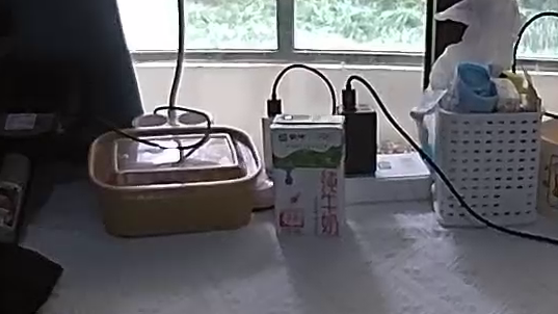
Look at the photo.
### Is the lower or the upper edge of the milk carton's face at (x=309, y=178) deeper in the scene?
The lower edge

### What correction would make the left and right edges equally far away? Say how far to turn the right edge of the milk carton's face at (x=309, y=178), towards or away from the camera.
Turn it away from the camera by 7 degrees

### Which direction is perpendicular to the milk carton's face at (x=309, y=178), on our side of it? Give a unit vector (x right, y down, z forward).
x=-0.15, y=0.33, z=-0.93

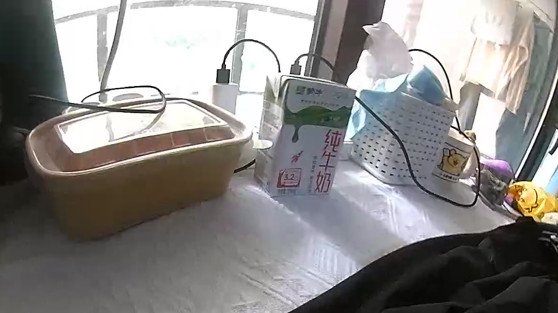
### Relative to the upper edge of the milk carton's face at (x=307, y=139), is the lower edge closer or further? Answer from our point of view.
Further

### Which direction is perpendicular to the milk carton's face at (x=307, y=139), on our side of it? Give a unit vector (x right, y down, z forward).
x=0.41, y=0.36, z=-0.83

